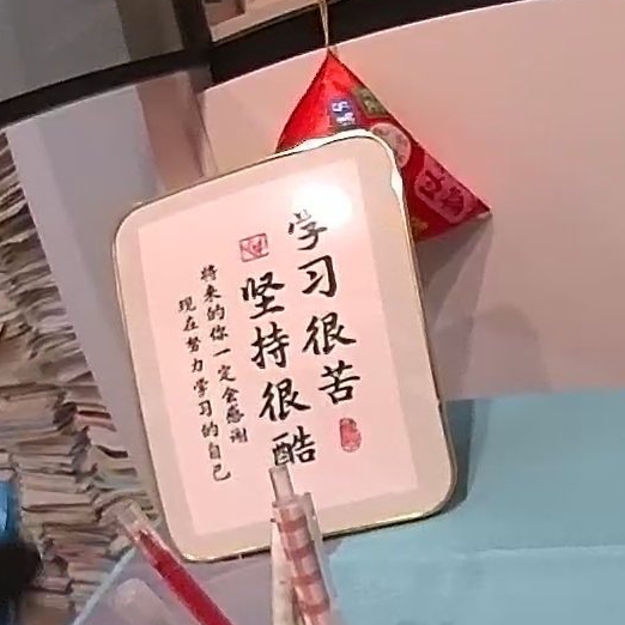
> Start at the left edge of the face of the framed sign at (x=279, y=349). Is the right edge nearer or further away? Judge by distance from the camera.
nearer
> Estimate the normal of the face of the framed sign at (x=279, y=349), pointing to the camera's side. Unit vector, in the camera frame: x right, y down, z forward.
x=-0.28, y=-0.11, z=-0.95
